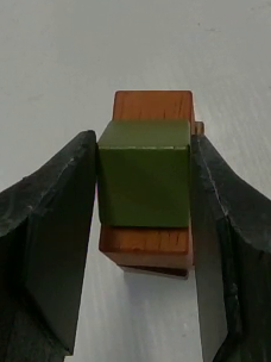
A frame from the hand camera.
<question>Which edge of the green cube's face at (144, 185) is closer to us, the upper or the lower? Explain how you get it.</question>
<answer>Normal (right, down, forward): [-0.14, 0.51, -0.85]
Result: the upper edge</answer>
